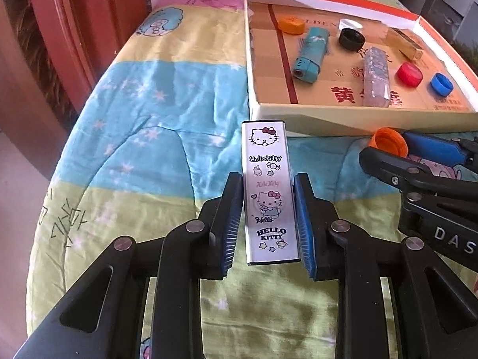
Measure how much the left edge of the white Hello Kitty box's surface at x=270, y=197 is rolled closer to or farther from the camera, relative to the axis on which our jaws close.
0 degrees
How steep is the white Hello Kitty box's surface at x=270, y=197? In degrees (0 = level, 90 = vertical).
10 degrees
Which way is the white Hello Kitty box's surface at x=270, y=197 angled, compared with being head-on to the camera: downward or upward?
up
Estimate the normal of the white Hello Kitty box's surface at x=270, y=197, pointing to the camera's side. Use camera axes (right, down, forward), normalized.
(-0.09, -0.32, -0.94)
